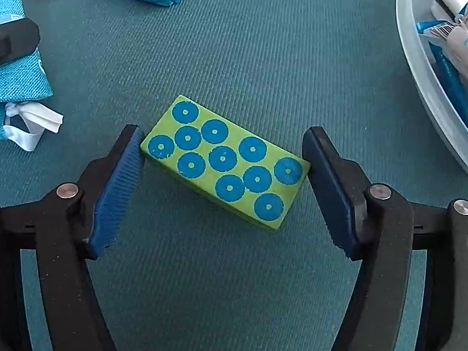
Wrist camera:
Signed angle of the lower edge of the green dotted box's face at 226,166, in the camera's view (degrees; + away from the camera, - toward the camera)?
-15

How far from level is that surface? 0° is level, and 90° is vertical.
4°

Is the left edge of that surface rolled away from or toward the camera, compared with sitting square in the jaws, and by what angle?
1° away

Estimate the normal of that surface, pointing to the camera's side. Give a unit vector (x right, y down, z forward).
[0.01, -0.23, -0.97]

